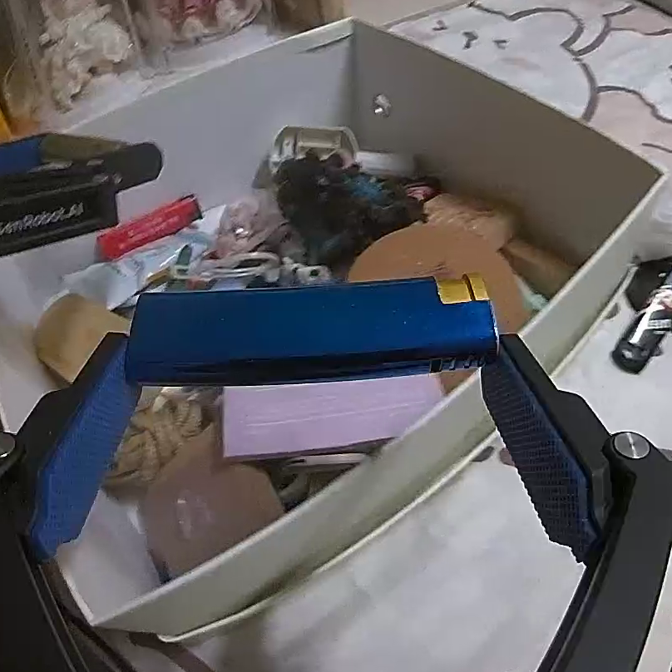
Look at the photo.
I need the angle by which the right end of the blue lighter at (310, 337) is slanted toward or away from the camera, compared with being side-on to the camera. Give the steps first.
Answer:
Ends: right (497, 318); left (123, 343)
Axis, left to right (right, down, forward): (1.00, -0.07, 0.00)
Result: toward by 3°
